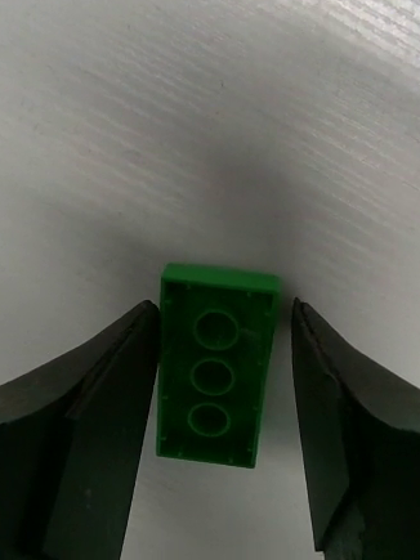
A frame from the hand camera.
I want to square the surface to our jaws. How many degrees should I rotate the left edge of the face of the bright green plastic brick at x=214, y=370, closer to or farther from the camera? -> turn it 4 deg closer to the camera
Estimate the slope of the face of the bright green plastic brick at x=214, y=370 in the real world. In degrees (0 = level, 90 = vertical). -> 5 deg
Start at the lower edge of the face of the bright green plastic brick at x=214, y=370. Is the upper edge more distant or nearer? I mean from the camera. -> nearer
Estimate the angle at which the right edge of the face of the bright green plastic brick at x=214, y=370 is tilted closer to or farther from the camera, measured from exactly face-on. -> 9 deg closer
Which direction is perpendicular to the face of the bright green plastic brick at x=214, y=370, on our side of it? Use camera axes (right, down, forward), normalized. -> (-0.14, 0.35, -0.93)
